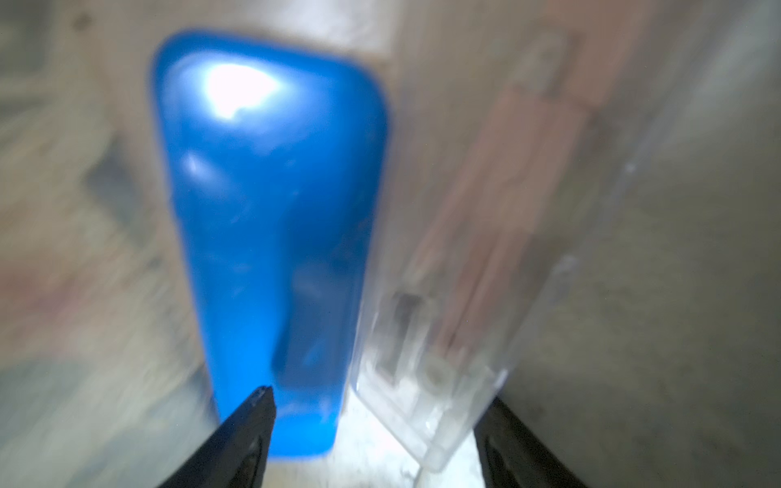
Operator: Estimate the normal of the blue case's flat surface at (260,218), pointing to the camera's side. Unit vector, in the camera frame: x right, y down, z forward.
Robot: x=0.06, y=0.46, z=-0.88
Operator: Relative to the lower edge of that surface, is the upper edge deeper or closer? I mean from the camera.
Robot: Closer
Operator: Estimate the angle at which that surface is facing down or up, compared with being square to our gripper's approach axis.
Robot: 1 degree down
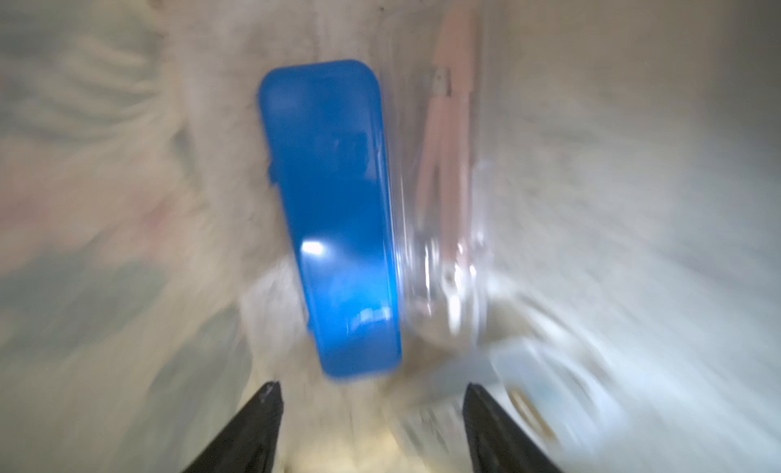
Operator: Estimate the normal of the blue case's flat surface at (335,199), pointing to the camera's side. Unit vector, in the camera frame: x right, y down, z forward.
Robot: x=0.10, y=0.33, z=-0.94
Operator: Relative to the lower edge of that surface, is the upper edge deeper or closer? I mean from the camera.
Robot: Closer
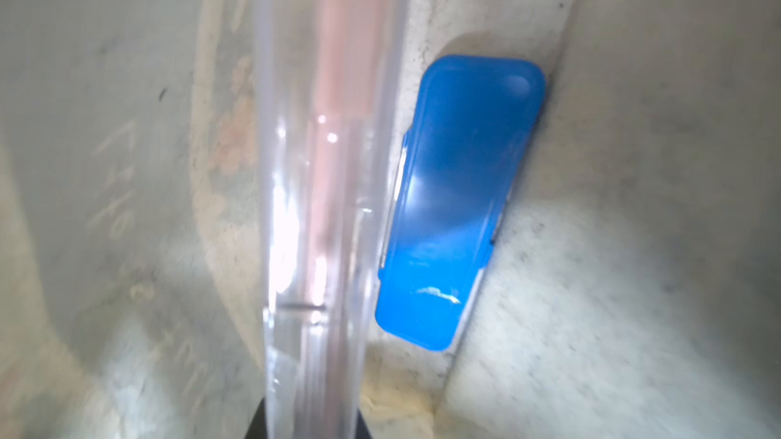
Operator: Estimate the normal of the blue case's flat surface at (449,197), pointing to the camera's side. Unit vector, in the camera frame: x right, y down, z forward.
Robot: x=-0.12, y=0.35, z=-0.93
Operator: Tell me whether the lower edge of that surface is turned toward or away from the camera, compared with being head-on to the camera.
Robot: Away
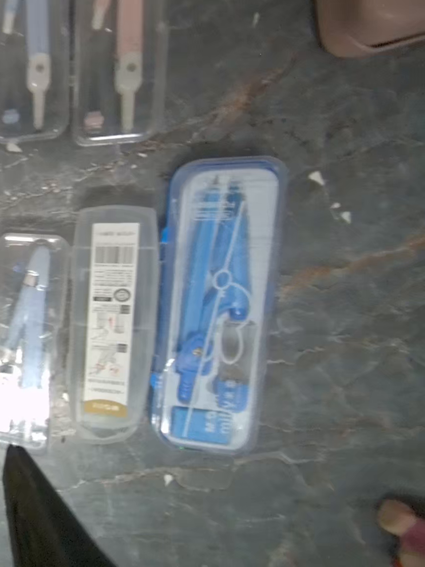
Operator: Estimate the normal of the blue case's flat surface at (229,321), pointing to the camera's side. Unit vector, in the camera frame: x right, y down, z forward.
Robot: x=0.43, y=0.12, z=-0.90
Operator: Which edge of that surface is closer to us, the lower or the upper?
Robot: Upper
